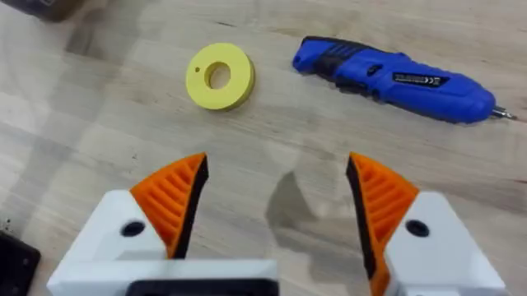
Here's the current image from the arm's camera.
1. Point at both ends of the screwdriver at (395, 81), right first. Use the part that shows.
(515, 120) and (296, 49)
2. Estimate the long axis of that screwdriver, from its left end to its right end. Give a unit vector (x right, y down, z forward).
x=0.86, y=0.39, z=-0.32
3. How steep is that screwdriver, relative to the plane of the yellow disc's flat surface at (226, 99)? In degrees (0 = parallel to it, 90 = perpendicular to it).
2 degrees
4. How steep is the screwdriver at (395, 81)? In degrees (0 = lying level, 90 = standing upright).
3 degrees
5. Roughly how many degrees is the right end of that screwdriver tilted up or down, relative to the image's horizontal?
18 degrees down
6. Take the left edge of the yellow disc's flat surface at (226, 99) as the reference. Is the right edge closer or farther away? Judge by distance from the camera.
Closer
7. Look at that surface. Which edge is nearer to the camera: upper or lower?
The lower edge
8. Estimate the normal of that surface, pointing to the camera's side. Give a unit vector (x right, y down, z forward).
x=-0.26, y=-0.12, z=-0.96
